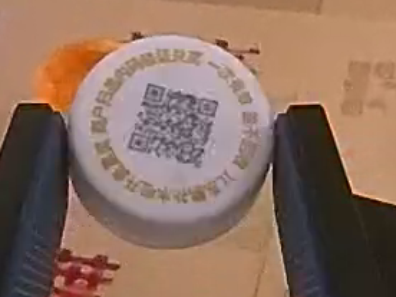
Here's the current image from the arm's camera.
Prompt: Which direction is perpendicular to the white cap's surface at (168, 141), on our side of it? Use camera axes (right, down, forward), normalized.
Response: x=0.03, y=-0.27, z=-0.96

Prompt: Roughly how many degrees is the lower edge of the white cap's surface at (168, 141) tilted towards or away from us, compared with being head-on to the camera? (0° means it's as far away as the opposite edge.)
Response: Towards by 16°

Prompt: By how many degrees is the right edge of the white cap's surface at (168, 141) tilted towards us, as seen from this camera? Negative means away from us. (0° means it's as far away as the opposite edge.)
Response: 0

